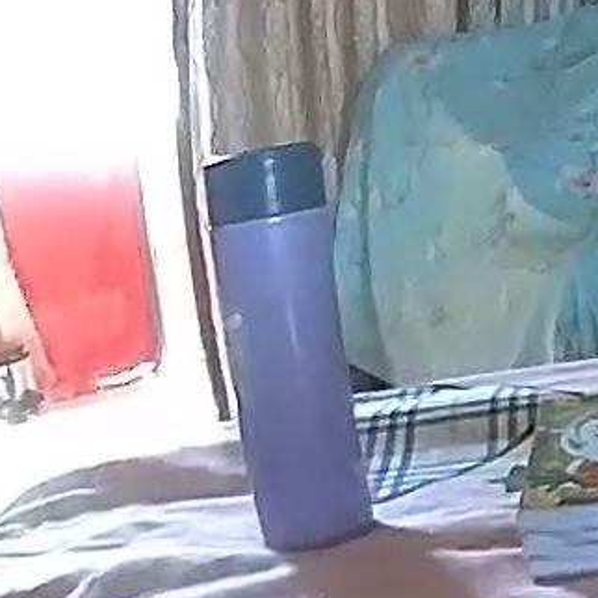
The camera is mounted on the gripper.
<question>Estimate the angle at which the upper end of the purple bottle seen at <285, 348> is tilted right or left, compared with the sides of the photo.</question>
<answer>left by 9°</answer>
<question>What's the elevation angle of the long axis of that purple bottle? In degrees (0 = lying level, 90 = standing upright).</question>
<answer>87°</answer>
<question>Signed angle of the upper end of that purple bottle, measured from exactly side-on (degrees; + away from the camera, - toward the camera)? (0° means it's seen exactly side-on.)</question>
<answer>-8</answer>
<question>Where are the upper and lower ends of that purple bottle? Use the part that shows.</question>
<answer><260, 148> and <323, 547></answer>
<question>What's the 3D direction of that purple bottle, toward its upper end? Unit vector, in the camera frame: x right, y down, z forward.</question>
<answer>(-0.16, -0.98, -0.10)</answer>
